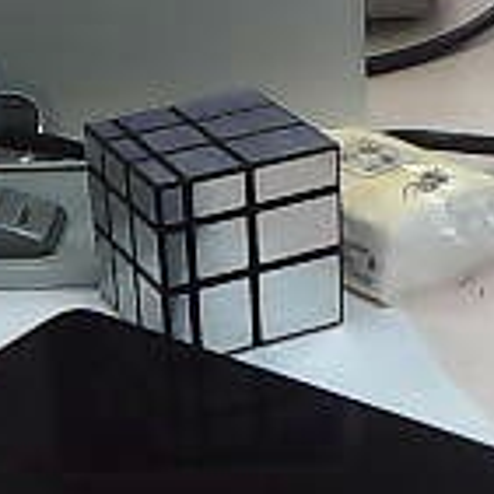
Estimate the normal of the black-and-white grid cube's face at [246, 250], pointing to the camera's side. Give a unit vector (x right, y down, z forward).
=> [0.41, 0.35, -0.84]
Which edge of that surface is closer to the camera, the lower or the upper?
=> the upper edge
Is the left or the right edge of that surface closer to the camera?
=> the left edge
